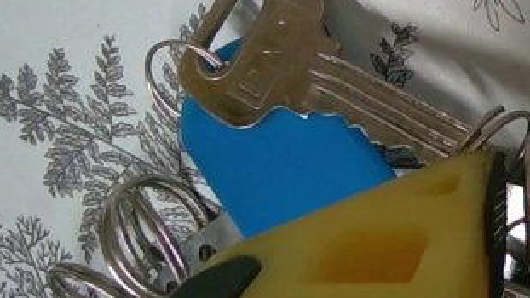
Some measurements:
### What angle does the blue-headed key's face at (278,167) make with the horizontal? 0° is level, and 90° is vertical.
21 degrees

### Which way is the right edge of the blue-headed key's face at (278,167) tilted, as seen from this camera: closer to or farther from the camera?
closer

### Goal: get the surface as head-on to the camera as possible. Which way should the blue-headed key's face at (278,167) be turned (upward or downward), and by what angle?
turn it 8 degrees up

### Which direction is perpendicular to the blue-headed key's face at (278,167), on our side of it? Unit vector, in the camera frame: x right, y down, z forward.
x=-0.53, y=0.09, z=-0.84

